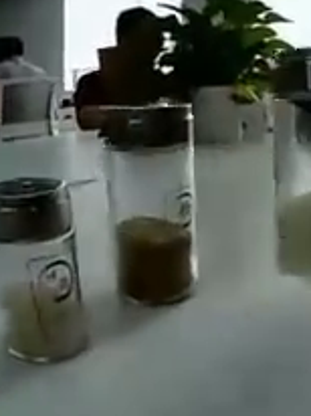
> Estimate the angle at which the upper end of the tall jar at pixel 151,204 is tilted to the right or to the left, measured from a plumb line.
1° left
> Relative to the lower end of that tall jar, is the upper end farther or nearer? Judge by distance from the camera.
nearer
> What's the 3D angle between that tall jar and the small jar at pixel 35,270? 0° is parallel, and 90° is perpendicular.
3°
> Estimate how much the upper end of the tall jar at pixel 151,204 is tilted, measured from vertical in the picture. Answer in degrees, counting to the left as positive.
5
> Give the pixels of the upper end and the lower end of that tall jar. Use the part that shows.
144,104 and 161,304
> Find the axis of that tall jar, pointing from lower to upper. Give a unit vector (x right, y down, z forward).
(-0.08, -0.96, -0.26)
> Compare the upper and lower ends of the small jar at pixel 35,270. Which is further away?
lower
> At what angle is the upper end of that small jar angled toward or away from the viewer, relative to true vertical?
3° away
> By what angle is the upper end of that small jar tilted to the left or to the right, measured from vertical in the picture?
8° left
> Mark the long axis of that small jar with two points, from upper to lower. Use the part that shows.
25,178 and 51,362
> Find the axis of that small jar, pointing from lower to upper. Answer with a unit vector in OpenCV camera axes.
(-0.05, -0.97, -0.22)
